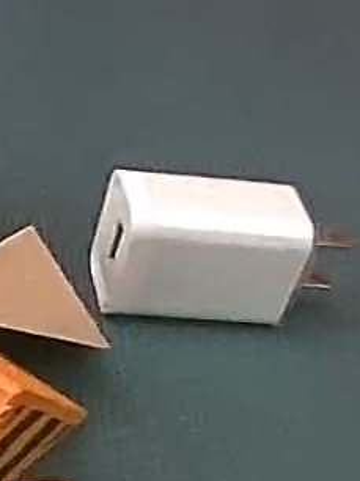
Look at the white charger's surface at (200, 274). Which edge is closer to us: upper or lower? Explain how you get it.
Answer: Normal (right, down, forward): [0.21, 0.61, -0.76]
Result: upper
